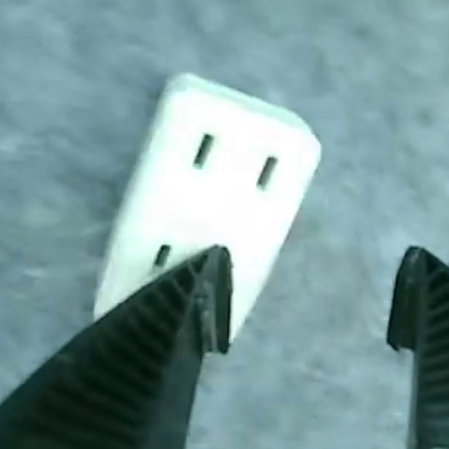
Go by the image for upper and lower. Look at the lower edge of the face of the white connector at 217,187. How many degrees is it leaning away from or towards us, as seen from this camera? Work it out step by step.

Normal (right, down, forward): (-0.01, 0.48, -0.88)
Result: 26° away

